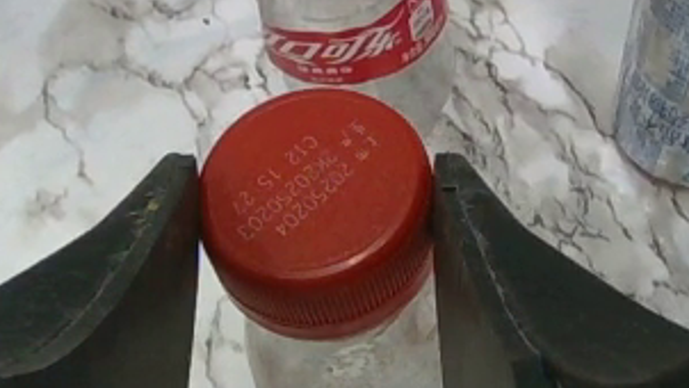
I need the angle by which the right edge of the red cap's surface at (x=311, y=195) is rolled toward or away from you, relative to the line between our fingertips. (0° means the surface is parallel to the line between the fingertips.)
4 degrees toward.

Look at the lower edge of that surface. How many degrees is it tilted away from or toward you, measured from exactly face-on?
34 degrees toward.

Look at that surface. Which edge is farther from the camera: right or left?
Left.

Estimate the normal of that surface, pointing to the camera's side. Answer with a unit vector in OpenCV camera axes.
x=-0.09, y=-0.56, z=-0.83

